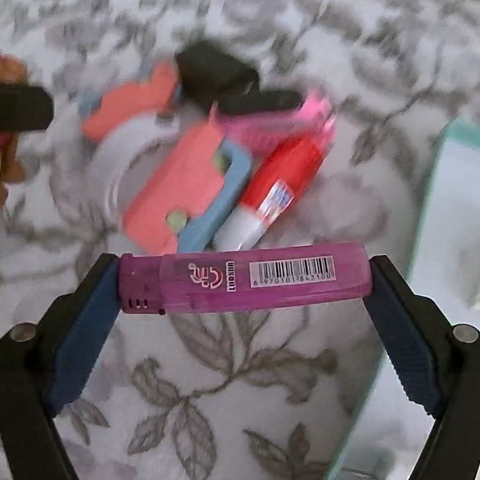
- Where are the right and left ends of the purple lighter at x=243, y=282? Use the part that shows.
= x=369, y=268 and x=116, y=286
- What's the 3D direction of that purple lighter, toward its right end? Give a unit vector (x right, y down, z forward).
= (1.00, -0.07, 0.02)
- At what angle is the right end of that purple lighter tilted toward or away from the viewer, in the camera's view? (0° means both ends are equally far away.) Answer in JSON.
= {"direction": "away", "degrees": 1}
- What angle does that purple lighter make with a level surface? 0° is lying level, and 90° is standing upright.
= 5°.
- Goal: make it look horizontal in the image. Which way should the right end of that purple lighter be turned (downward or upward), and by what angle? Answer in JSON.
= {"turn": "down", "degrees": 4}
